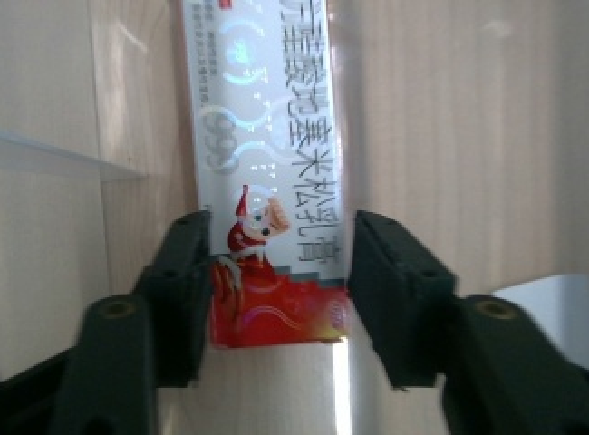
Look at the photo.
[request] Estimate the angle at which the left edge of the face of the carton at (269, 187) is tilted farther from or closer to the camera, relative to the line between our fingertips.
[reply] 1 deg farther from the camera.
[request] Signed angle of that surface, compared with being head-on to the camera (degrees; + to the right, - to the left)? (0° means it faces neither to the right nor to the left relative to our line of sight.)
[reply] 2
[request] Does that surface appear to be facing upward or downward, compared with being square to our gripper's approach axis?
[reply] Upward.
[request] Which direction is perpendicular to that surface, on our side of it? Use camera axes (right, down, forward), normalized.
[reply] [0.10, 0.06, -0.99]
